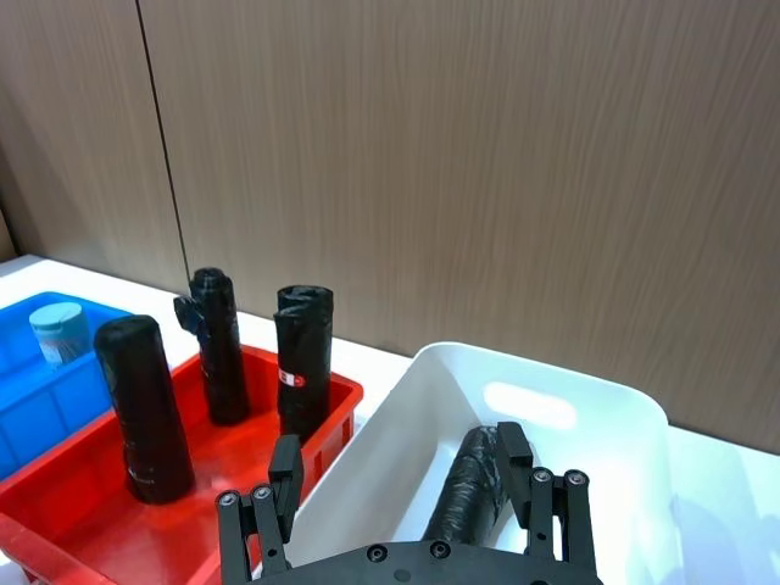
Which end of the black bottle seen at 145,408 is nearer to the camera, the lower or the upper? Upper
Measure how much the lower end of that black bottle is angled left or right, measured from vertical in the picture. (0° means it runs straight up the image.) 12 degrees right
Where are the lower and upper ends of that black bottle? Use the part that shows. 166,502 and 126,317
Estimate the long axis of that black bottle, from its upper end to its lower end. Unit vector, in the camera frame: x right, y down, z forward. [-0.04, 0.91, 0.41]
